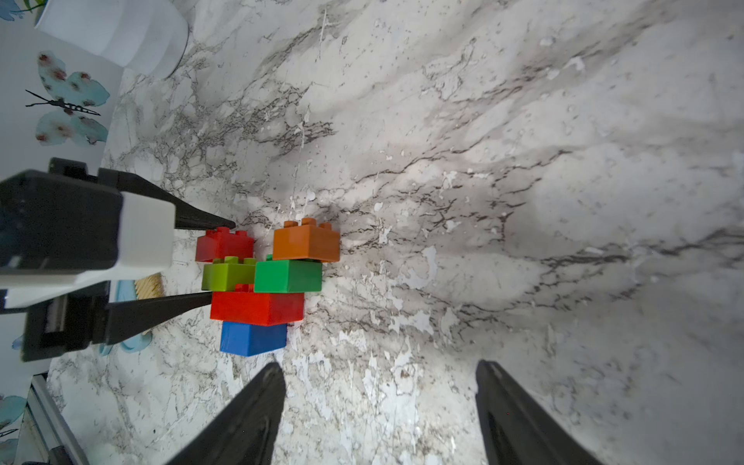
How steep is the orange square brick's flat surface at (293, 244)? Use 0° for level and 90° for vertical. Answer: 4°
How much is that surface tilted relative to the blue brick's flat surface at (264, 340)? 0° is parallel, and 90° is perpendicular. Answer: 81°
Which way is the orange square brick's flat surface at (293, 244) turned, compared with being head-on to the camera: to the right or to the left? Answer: Left
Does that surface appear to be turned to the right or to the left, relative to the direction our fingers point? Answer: Left
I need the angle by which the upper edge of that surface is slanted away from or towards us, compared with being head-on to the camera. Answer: 6° away
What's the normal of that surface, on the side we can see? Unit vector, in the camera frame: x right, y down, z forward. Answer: x=-0.45, y=-0.11, z=-0.89
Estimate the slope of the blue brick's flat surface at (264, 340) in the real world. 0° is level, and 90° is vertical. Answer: 84°
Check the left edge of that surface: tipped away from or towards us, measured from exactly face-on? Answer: Towards
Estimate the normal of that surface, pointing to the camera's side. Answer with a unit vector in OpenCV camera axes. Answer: x=0.82, y=-0.03, z=-0.58
